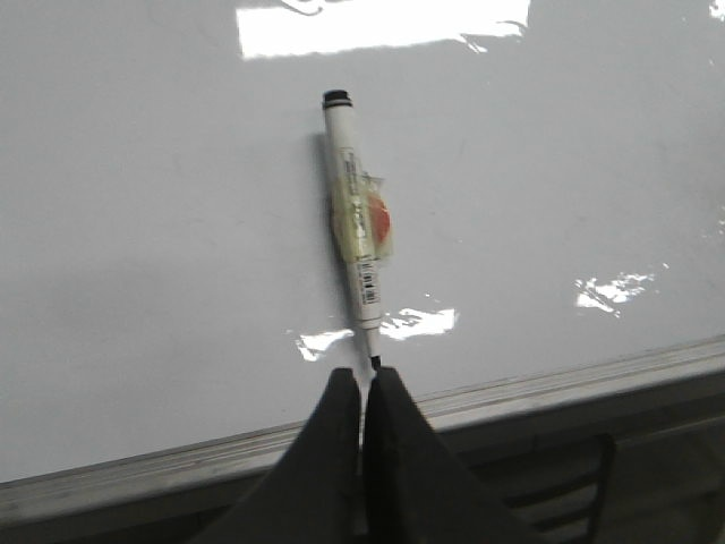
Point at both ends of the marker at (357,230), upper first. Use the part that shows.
(338,89) and (377,368)
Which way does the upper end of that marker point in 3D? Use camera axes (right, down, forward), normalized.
(-0.14, -0.99, -0.04)
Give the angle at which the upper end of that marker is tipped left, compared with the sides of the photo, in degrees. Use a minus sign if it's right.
8
